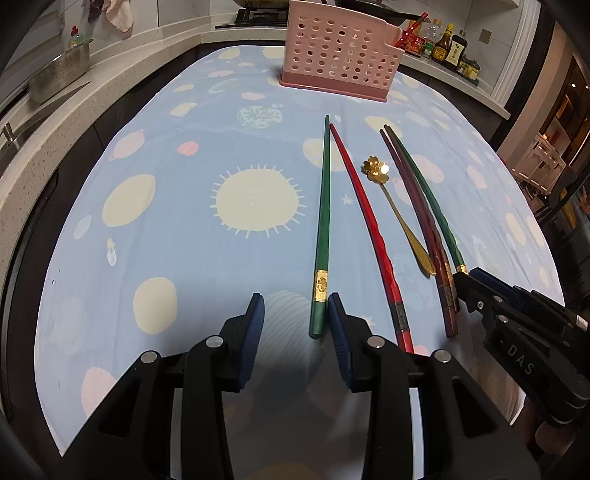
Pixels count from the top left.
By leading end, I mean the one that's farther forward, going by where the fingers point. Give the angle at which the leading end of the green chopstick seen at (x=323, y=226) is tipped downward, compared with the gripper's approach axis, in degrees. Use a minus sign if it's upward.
-42

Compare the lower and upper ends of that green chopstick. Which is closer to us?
the lower end

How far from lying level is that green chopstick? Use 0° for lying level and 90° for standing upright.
1 degree

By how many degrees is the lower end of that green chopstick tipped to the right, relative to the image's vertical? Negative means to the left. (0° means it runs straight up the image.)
-3

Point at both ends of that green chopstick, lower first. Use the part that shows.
(x=315, y=338) and (x=327, y=115)

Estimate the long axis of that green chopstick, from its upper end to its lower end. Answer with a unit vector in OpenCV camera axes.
x=-0.12, y=0.84, z=-0.53

